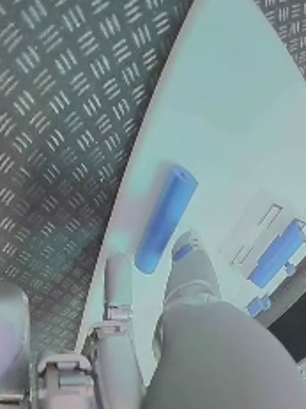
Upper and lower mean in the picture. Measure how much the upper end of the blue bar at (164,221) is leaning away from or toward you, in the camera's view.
Toward me by 30 deg.
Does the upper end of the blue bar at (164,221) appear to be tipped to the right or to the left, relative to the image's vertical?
To the right.
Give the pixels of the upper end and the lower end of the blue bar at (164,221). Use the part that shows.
(188,171) and (141,270)
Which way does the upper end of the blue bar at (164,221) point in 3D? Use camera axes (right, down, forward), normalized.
[0.42, -0.79, -0.46]
